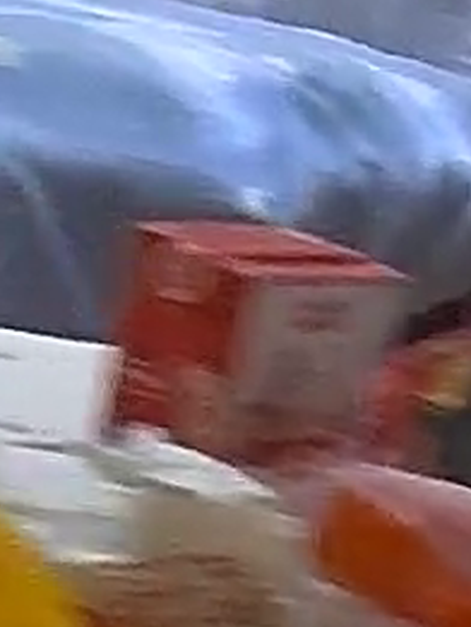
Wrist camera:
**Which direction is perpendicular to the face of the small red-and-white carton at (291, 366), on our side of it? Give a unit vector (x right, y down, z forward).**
[0.71, 0.30, -0.64]

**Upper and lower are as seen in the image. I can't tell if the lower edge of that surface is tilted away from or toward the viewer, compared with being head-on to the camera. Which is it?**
away

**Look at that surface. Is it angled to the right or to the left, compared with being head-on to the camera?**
right

